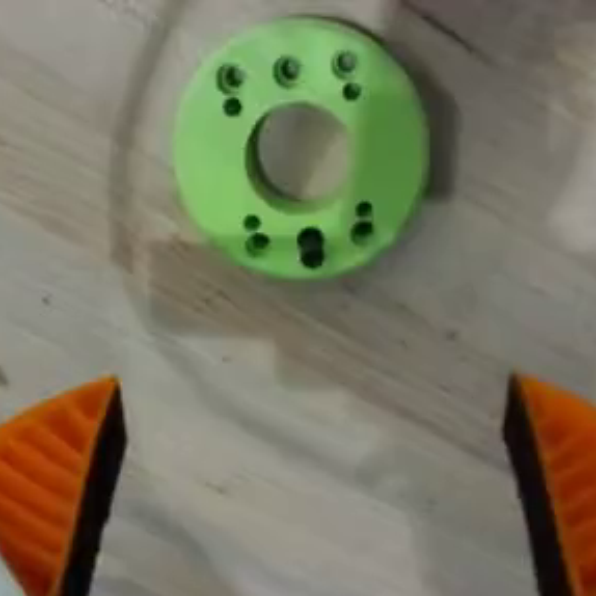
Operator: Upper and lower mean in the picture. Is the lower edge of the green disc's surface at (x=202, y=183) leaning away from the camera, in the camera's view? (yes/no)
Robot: Yes.
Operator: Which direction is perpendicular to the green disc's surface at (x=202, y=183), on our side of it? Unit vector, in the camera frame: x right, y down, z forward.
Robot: [-0.05, 0.36, -0.93]
